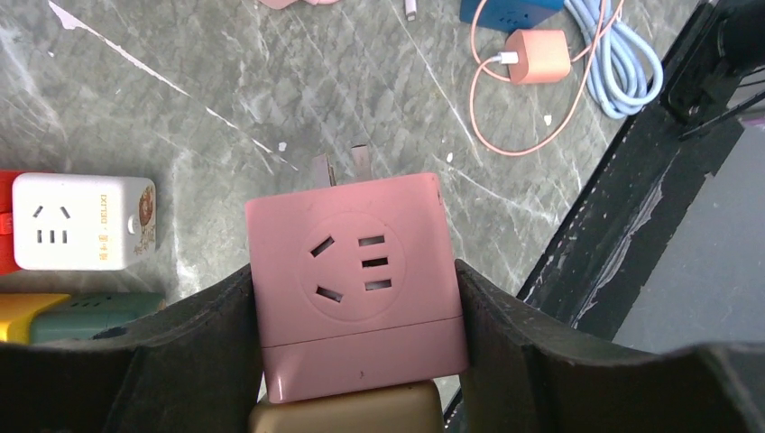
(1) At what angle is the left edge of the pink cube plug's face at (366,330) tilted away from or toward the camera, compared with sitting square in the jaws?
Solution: toward the camera by 4 degrees
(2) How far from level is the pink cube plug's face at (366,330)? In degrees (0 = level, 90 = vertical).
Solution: 16 degrees
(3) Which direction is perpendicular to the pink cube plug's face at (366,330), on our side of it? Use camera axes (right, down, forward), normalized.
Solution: x=0.06, y=-0.13, z=-0.99
